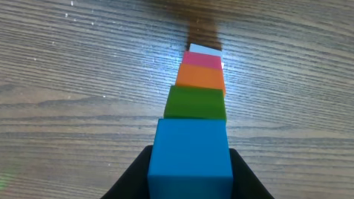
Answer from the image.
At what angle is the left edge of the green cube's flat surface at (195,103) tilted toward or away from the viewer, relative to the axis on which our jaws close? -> 2° toward
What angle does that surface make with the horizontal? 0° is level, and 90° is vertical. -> 88°
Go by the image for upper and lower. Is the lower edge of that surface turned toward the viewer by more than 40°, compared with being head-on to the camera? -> Yes
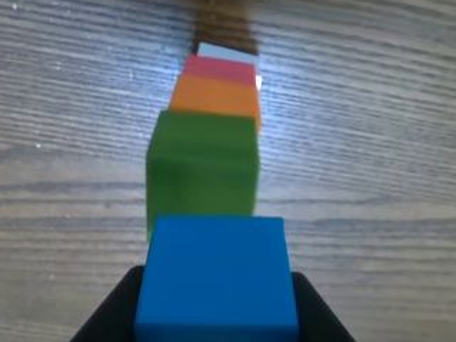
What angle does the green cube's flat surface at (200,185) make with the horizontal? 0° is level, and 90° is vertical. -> 2°
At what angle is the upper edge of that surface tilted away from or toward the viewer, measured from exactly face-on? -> 30° toward
